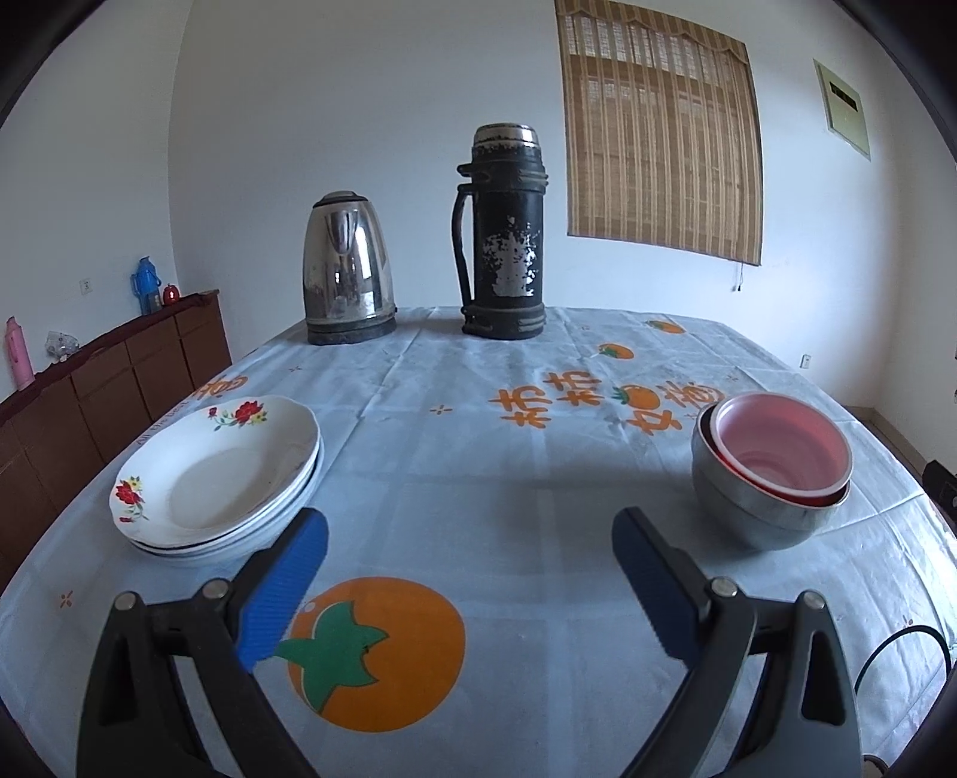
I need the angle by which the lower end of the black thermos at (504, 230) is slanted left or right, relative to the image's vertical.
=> 4° left.
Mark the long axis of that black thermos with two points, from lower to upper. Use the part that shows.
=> (496, 339) and (510, 122)
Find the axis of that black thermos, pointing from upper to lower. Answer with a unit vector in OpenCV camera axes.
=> x=-0.06, y=0.90, z=0.44
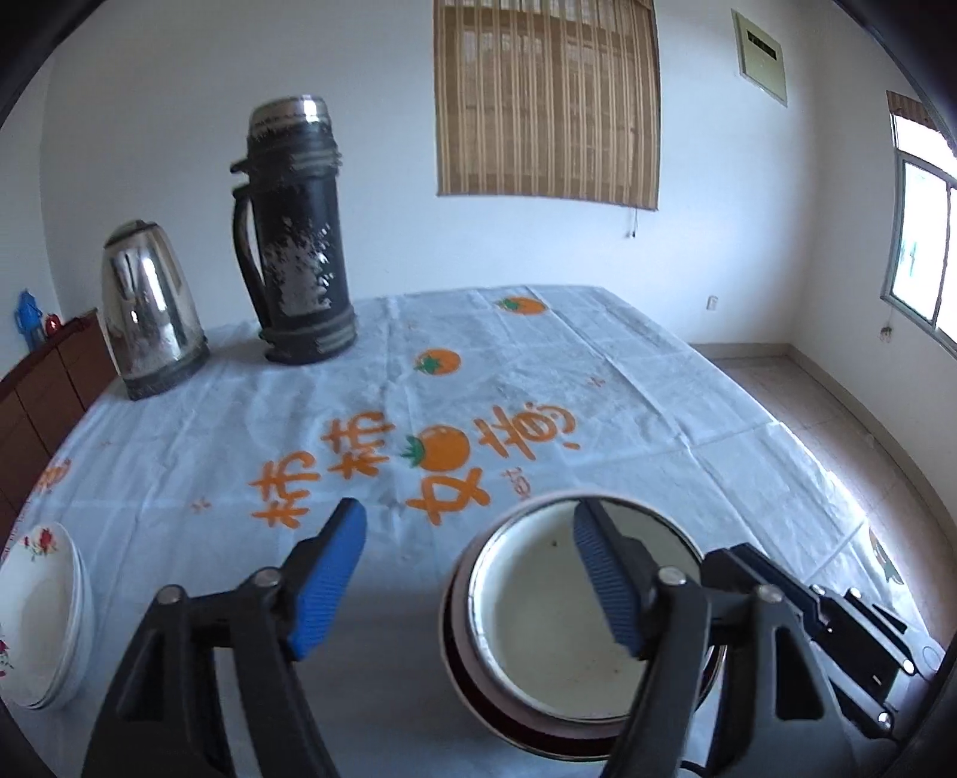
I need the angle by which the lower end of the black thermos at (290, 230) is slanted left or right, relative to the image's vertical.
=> 6° right.
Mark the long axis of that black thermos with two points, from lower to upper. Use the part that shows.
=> (313, 364) and (284, 97)
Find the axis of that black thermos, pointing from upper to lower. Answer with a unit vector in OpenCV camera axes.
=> x=-0.02, y=0.85, z=0.53
